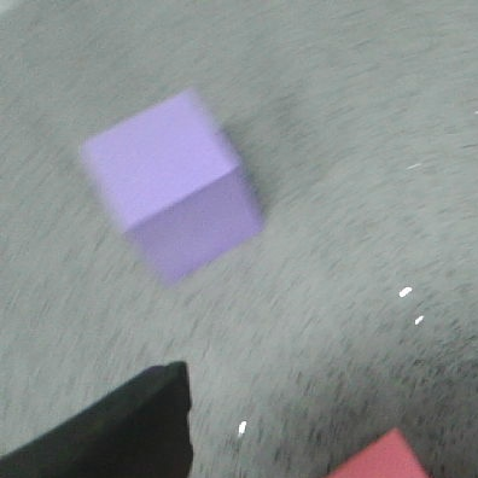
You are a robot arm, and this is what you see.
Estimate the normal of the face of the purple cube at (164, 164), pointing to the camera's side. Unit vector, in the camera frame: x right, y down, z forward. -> [-0.28, -0.49, -0.82]
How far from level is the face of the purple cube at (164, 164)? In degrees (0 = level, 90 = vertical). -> 1 degree
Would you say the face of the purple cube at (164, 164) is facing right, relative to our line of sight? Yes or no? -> no
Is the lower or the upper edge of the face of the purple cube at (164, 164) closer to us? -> the lower edge
